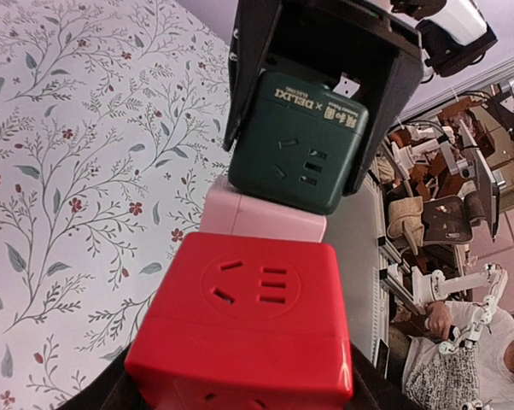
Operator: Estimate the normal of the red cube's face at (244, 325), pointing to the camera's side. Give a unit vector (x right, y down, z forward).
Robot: (0.04, -0.86, -0.51)
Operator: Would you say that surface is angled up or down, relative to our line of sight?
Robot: up
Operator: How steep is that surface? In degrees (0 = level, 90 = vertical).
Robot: 51°
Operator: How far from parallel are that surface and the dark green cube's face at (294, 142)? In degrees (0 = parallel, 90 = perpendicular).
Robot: 77°
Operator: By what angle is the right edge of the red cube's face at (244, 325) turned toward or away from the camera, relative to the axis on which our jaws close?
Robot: 0°
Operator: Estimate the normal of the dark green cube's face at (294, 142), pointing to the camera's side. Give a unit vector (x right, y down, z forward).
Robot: (0.04, 0.30, -0.95)
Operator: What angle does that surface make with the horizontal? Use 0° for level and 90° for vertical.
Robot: 57°
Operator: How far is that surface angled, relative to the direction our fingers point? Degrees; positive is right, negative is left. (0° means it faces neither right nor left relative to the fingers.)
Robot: -1
